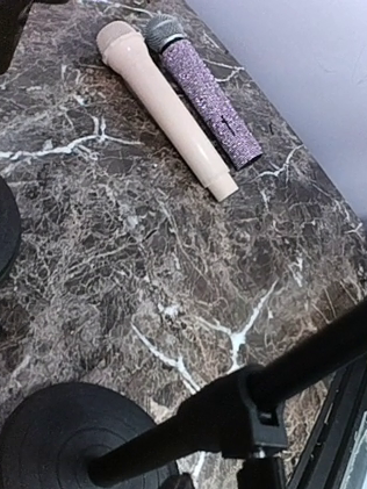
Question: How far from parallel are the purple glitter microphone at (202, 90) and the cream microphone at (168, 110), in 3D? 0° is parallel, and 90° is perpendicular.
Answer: 7°.

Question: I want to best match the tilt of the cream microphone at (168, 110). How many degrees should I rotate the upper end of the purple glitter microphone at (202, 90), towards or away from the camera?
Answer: Turn it towards the camera by 7°.

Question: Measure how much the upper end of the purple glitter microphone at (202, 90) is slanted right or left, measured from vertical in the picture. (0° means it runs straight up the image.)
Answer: Left by 36°.

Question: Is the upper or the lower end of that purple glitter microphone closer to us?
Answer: Lower.

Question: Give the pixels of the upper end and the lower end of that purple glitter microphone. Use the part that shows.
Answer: (151, 19) and (253, 161)

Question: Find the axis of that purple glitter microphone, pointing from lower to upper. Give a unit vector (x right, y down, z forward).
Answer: (-0.56, -0.82, 0.09)

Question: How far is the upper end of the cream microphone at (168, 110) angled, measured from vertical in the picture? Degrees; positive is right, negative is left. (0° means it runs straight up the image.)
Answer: -36

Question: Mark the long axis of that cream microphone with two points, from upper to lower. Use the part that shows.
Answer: (107, 25) and (229, 195)

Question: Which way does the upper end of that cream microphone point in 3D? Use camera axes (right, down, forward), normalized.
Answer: (-0.60, -0.80, -0.02)

